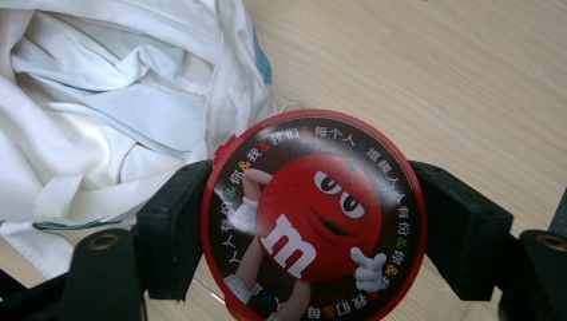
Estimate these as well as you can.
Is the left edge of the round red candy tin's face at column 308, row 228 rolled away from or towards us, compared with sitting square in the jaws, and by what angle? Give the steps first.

Normal (right, down, forward): [0.01, -0.02, -1.00]
Line between the fingertips: [1.00, 0.01, 0.01]
Result: 0 deg.

